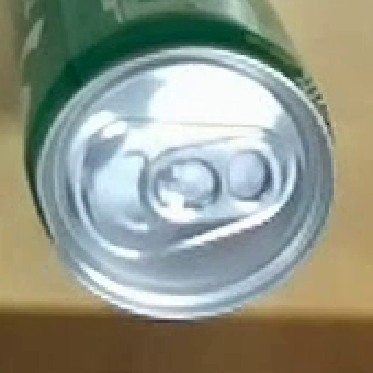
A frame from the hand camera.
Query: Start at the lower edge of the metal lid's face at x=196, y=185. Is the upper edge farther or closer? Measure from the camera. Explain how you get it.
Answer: Normal (right, down, forward): (0.12, 0.42, -0.90)
Result: Closer.
